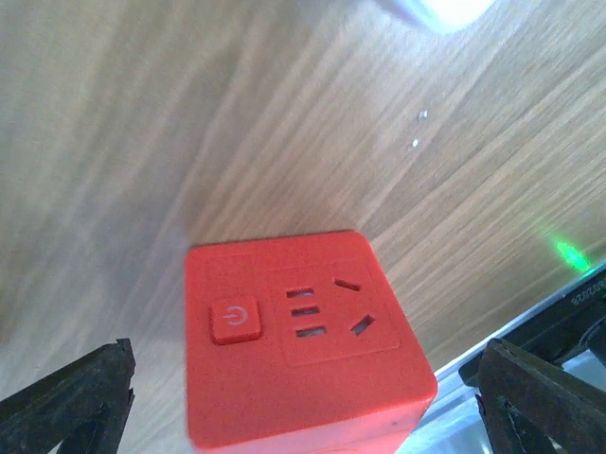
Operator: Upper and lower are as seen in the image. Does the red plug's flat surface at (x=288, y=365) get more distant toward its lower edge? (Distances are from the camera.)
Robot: no
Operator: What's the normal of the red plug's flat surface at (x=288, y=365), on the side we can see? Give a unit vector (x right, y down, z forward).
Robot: x=0.07, y=-0.75, z=-0.66
